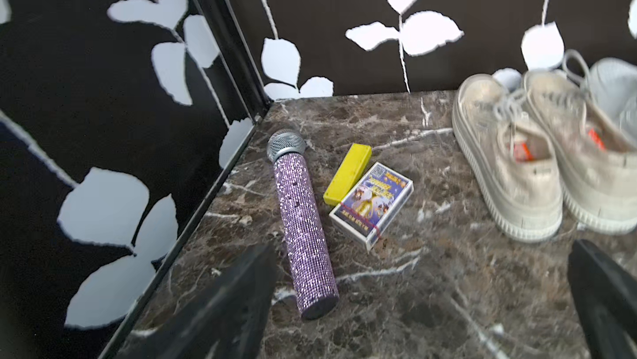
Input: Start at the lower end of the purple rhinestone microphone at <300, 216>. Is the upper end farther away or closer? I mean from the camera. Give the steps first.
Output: Ends: upper <282, 130>; lower <321, 316>
Axis, lower to upper (right, down, forward): (-0.24, -0.71, 0.66)
Result: Farther away
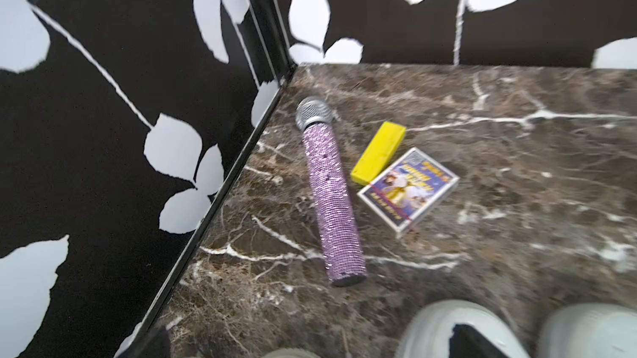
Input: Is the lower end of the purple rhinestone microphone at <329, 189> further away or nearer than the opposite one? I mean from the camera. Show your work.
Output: Ends: lower <348, 285>; upper <310, 96>
Axis, upper to lower (right, down, forward): (0.16, 0.80, -0.57)
Result: Nearer
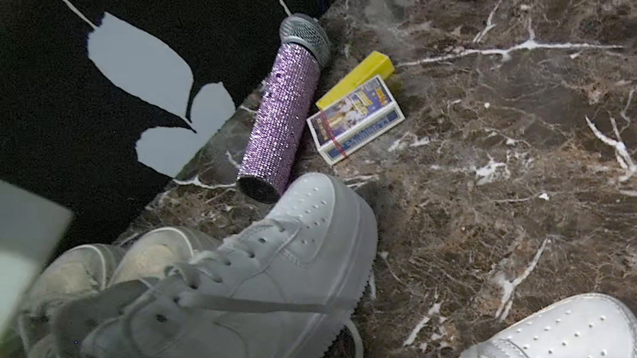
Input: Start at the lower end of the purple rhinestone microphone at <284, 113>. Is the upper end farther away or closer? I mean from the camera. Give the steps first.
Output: Ends: upper <312, 17>; lower <257, 200>
Axis, lower to upper (right, down, forward): (0.24, -0.73, 0.64)
Result: Farther away
